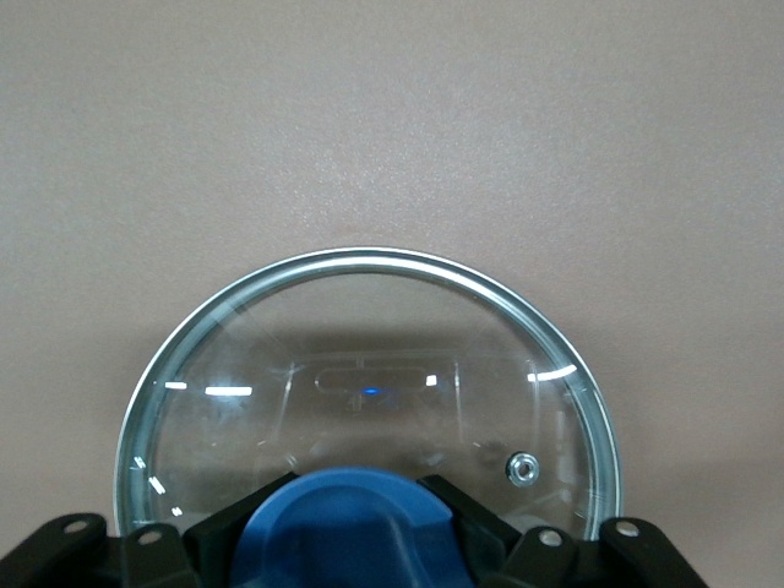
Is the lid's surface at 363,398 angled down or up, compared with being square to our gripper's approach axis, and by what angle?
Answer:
Down by 1 degree.
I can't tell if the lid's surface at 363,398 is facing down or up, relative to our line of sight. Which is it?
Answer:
Down.
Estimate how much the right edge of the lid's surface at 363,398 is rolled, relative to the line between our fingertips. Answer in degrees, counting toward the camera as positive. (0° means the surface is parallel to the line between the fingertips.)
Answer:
-1
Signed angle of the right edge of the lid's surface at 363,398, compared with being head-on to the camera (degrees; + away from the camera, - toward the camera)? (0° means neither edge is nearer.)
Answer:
-3
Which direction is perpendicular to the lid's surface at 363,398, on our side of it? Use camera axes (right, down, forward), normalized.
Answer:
(0.00, 0.10, -1.00)
